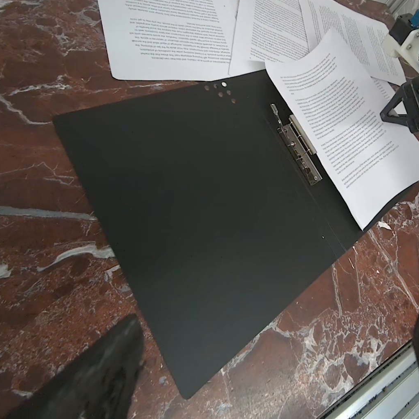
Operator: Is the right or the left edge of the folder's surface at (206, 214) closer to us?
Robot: The left edge
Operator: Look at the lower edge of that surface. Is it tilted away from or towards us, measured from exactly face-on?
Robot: Towards us
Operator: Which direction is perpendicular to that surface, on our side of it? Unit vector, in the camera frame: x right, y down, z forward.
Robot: [0.23, -0.30, -0.93]
